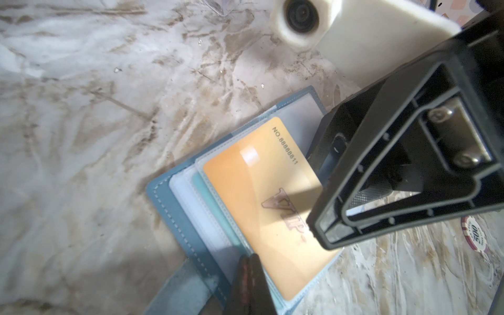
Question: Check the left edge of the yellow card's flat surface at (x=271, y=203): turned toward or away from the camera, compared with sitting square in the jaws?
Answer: toward

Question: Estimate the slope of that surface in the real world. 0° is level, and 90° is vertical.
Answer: 16 degrees

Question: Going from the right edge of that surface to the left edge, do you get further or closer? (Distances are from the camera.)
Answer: closer

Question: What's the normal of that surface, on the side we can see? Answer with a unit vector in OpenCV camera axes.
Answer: [0.19, -0.17, -0.97]

